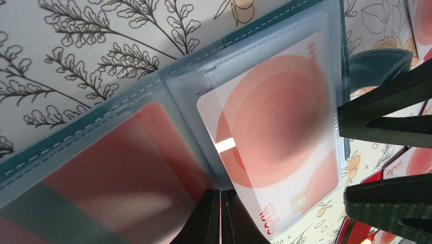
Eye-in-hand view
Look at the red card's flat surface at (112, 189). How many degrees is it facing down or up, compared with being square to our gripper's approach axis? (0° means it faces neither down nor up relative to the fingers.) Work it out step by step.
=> Normal (right, down, forward): (0.46, 0.30, -0.84)
Fingers: (0.02, -0.42, 0.91)
Result: Up by 4°
